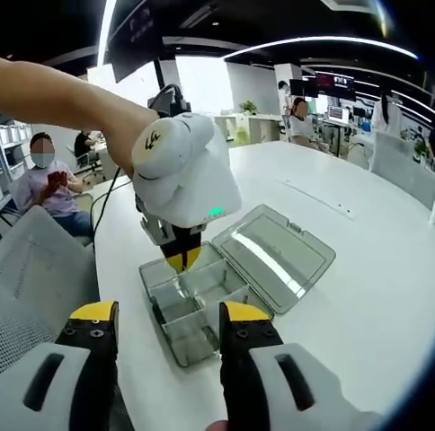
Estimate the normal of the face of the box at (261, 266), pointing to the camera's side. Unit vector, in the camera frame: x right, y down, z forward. [-0.28, -0.71, -0.65]
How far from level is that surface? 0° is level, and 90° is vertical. 17°
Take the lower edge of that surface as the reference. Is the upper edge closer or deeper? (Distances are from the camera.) deeper
